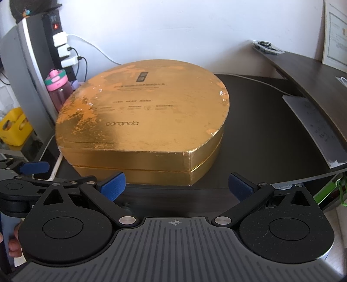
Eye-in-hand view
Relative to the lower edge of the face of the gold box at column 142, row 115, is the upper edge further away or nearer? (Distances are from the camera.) Further away
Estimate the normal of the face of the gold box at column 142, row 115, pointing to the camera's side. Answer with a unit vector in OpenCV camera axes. [-0.06, -0.64, -0.76]
